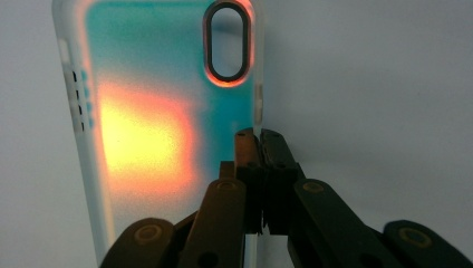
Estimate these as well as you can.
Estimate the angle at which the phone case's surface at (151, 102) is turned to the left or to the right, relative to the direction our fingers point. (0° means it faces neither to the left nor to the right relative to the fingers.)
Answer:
7 degrees left
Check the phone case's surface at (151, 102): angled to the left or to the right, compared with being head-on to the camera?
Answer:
Left
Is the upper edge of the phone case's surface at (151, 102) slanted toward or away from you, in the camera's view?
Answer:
Toward
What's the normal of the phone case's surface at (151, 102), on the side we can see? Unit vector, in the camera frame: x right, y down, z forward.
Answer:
[-0.11, 0.25, -0.96]
